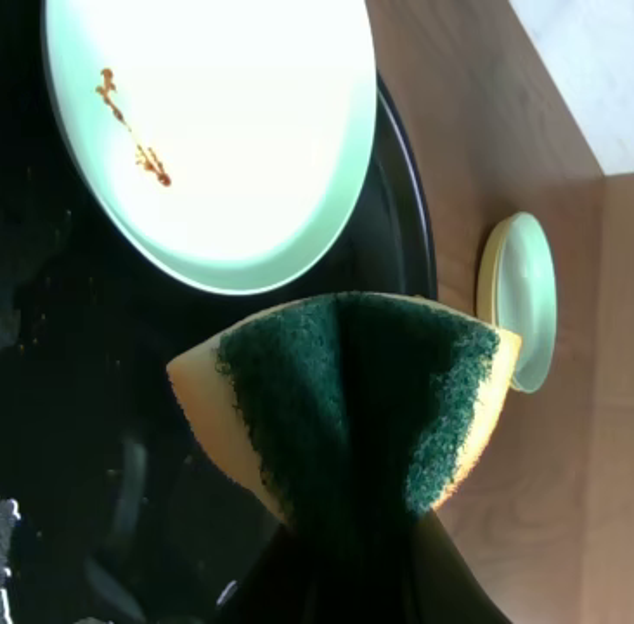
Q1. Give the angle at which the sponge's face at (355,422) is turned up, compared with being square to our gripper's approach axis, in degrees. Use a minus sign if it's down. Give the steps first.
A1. Normal (right, down, forward): (-0.02, -0.33, -0.95)
Fingers: (0.07, -0.44, 0.90)
Result: 45

